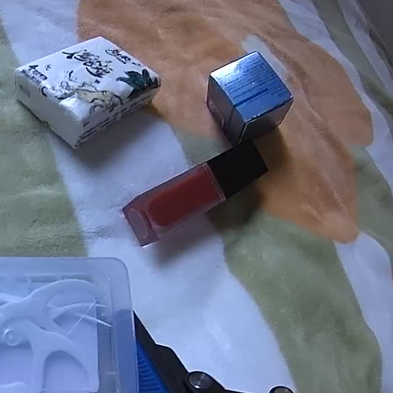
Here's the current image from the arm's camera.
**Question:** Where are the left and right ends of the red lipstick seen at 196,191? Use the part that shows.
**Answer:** 131,227 and 260,153

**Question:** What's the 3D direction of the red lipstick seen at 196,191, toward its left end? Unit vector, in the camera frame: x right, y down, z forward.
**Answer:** (-0.75, 0.41, -0.52)

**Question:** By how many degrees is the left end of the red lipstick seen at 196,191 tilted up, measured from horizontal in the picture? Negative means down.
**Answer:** -30

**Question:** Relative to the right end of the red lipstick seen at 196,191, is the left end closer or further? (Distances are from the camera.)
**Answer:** closer

